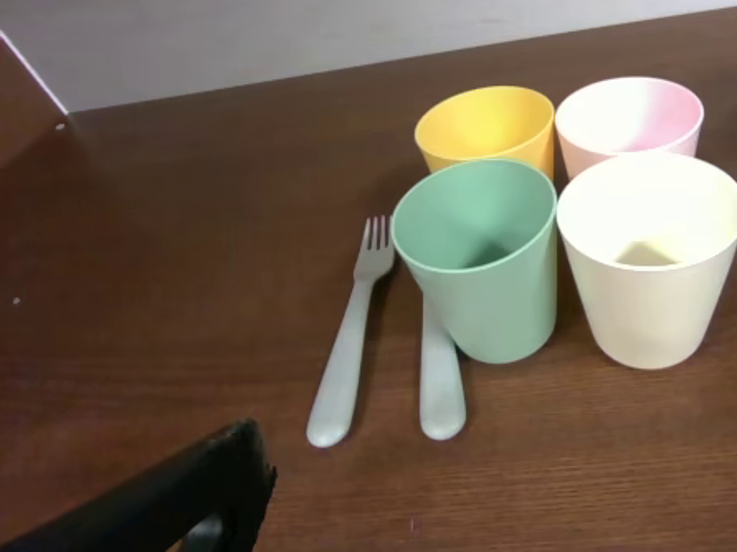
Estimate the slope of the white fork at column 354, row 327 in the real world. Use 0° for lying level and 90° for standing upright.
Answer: 1 degree
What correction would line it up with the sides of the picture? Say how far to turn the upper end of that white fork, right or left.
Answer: Turn it 15 degrees left
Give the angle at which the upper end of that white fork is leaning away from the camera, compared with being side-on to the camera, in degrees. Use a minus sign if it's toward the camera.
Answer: 40
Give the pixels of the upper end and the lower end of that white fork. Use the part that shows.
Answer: column 384, row 216 and column 322, row 447
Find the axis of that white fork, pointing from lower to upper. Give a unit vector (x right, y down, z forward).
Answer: x=0.18, y=-0.70, z=0.69
